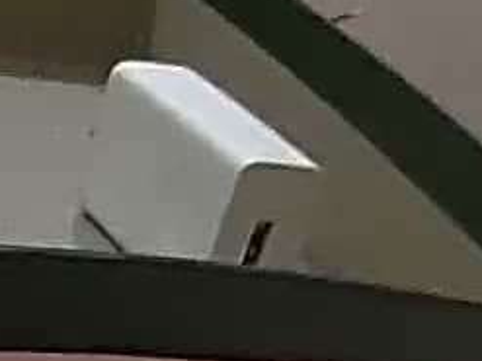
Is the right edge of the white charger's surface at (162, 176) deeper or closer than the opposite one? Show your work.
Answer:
Normal (right, down, forward): [-0.78, -0.03, -0.63]
Result: closer
